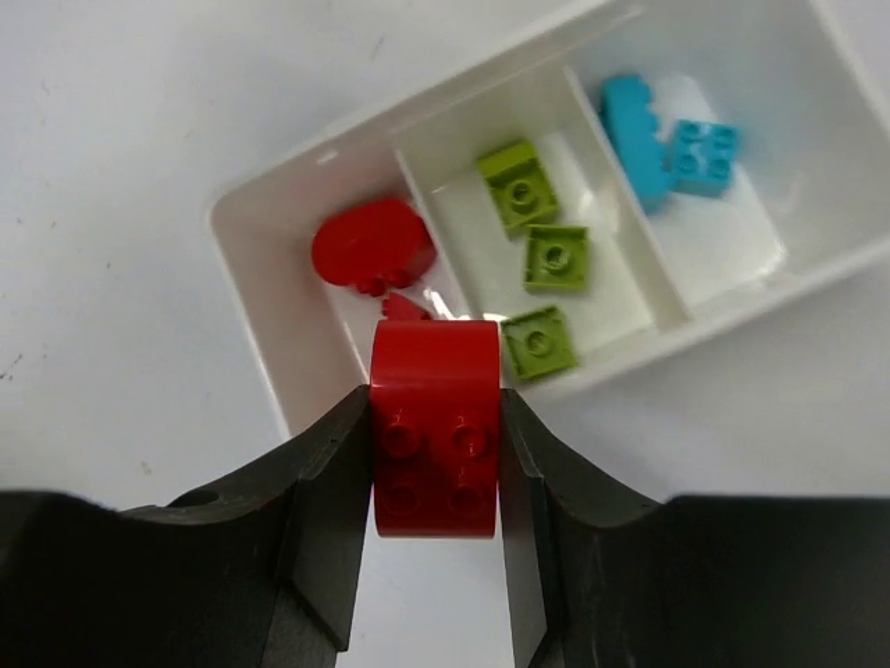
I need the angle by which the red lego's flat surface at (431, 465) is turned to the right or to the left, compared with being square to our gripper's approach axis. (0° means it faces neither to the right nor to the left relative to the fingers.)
1° to the right

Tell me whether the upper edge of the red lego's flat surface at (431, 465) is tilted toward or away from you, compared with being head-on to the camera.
Toward me

